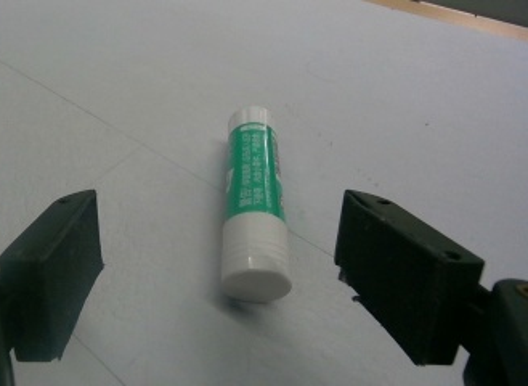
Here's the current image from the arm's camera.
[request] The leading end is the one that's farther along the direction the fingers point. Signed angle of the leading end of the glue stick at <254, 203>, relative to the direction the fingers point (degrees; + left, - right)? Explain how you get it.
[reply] Ends: upper <251, 106>; lower <256, 301>
Axis, lower to upper (right, down, forward): (-0.04, -0.78, 0.63)
Fingers: (-0.21, -0.30, 0.93)
Result: -7
